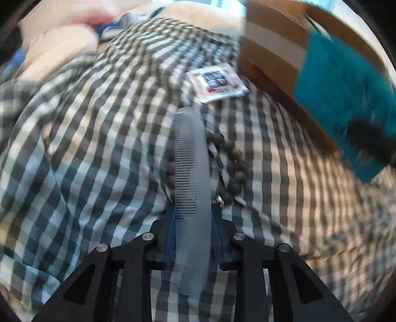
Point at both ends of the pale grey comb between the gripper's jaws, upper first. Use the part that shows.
(190, 107) and (194, 294)
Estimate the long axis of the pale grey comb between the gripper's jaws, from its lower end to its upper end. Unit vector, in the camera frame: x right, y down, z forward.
(-0.03, -0.95, 0.30)
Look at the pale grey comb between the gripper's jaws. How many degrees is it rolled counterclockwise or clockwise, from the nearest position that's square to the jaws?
Counterclockwise by 1°
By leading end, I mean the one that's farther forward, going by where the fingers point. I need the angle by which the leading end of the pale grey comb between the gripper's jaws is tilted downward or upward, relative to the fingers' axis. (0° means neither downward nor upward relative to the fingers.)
Upward by 60°
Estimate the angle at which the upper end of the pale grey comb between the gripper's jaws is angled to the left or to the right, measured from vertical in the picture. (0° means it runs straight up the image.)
To the left by 1°
